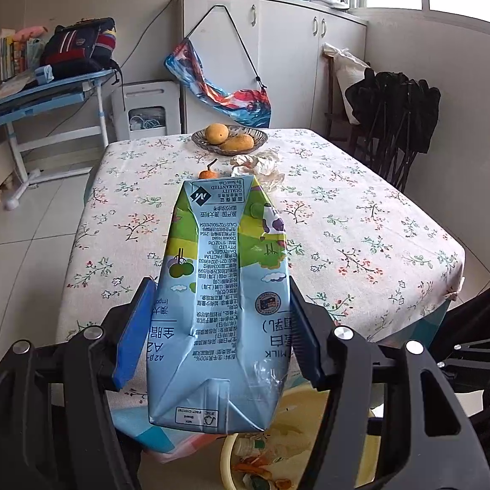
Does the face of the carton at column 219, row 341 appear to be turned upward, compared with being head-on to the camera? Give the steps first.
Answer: Normal (right, down, forward): (-0.04, -0.57, -0.82)
Result: Yes
